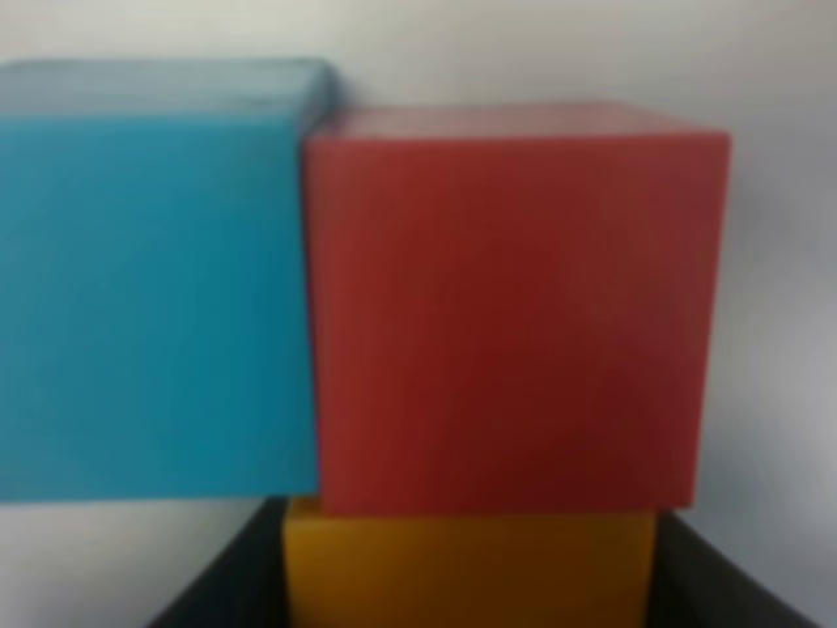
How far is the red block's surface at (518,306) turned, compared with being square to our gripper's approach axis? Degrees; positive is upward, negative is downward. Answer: 1
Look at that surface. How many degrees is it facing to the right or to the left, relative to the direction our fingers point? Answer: right by 2°
